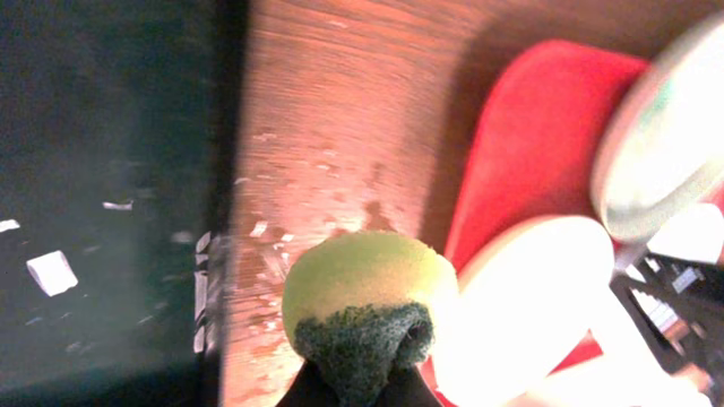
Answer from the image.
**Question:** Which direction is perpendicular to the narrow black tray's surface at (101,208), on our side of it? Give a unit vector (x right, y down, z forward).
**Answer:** (0.41, 0.39, -0.82)

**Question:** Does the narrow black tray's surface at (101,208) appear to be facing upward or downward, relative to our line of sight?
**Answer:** downward

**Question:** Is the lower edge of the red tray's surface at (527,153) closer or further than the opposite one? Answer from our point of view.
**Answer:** further

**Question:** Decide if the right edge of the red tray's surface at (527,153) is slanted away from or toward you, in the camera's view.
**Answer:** away from me

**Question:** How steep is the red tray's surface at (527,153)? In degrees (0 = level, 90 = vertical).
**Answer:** 1°

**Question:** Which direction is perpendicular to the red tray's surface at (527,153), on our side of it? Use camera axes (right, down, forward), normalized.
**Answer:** (0.41, 0.40, -0.82)

